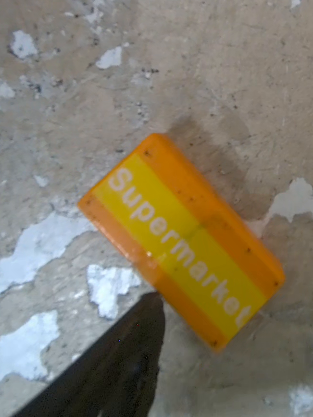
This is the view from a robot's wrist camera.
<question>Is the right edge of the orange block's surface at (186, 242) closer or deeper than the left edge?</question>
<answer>closer</answer>
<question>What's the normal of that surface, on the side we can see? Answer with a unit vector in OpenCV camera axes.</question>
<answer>[-0.25, 0.15, -0.96]</answer>
